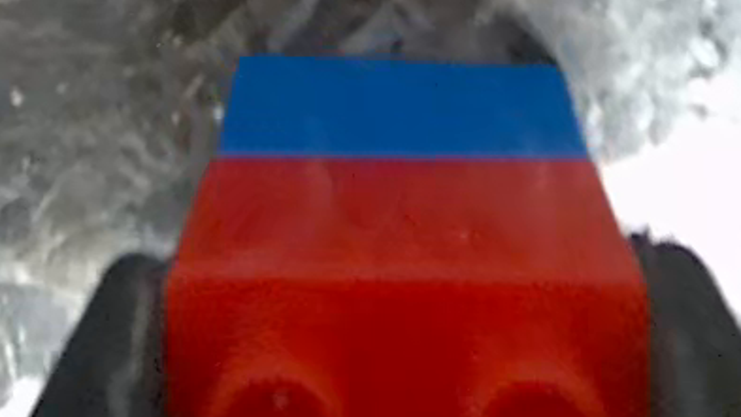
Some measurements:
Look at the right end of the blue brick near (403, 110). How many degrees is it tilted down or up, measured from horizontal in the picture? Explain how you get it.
Ends: right (586, 113); left (221, 107)
Result: Down by 1°
